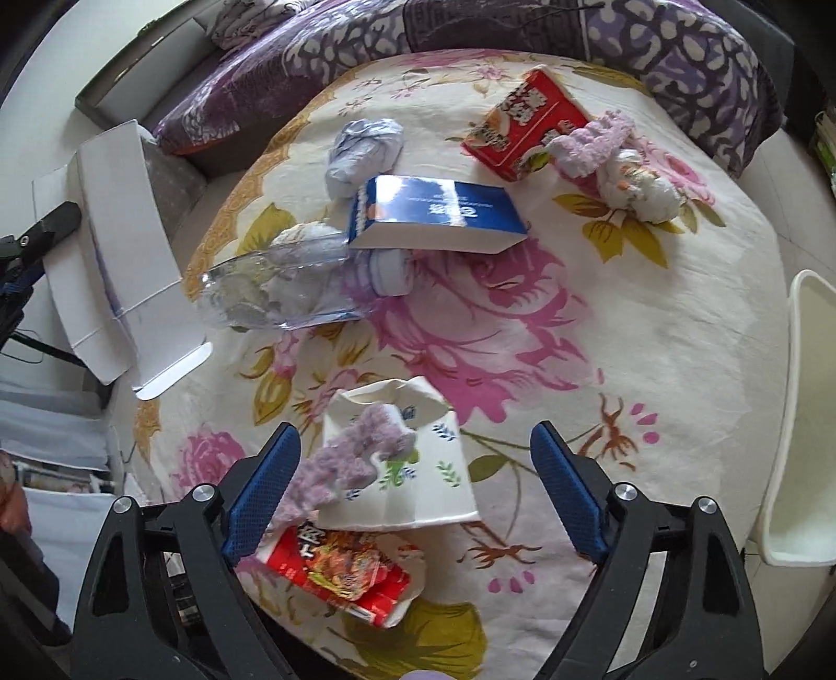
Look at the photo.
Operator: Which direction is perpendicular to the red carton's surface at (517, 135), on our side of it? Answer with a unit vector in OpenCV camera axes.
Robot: x=-0.13, y=0.46, z=-0.88
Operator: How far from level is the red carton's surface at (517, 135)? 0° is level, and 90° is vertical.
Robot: 46°.
